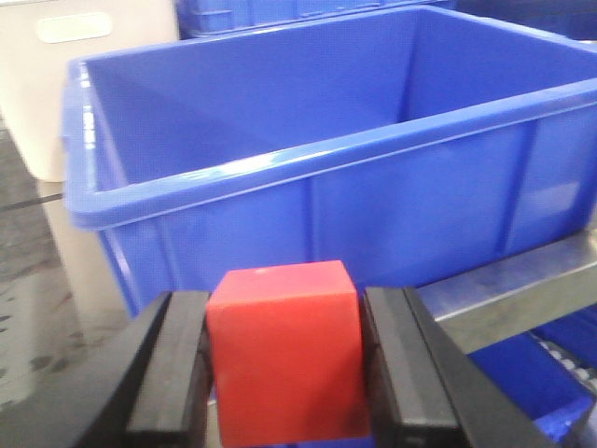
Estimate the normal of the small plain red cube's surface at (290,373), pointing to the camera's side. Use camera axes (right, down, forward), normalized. (0.04, 0.28, -0.96)
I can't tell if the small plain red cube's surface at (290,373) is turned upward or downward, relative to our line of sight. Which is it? Down
